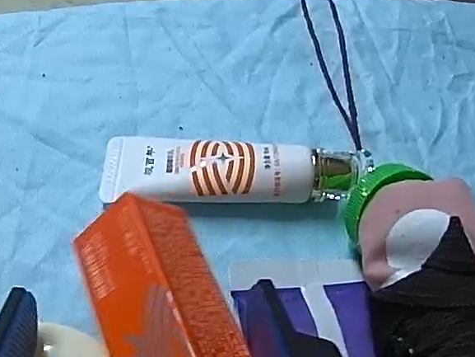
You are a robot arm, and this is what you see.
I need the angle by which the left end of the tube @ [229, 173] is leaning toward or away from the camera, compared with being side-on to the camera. Away by 1 degree.
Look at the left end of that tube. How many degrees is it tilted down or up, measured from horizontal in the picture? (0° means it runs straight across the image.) Up by 2 degrees.
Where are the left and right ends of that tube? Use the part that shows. [99, 168] and [358, 178]
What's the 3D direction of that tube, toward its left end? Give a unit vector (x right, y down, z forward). [-1.00, -0.04, 0.00]
